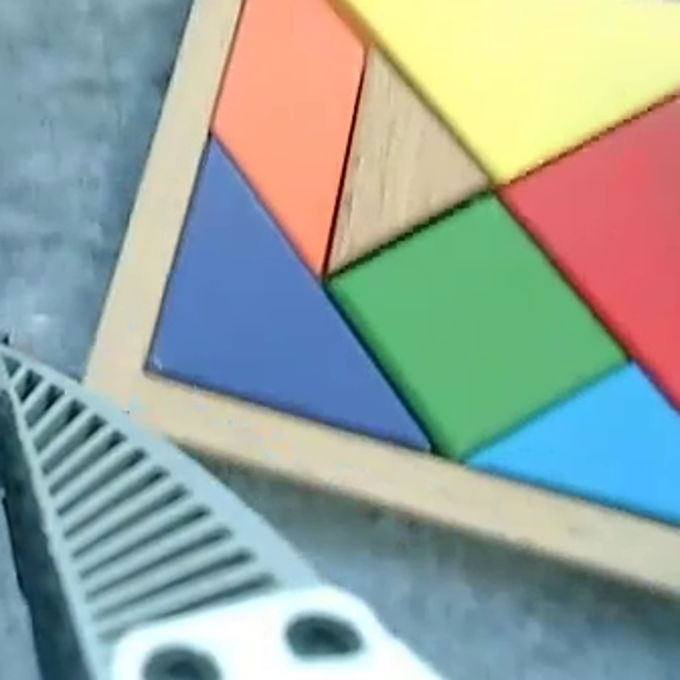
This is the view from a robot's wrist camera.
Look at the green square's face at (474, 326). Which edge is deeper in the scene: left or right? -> right
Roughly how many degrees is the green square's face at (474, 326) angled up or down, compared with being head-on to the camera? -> 18° up
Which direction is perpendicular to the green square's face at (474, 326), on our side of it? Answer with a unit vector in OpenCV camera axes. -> (0.24, -0.28, -0.93)
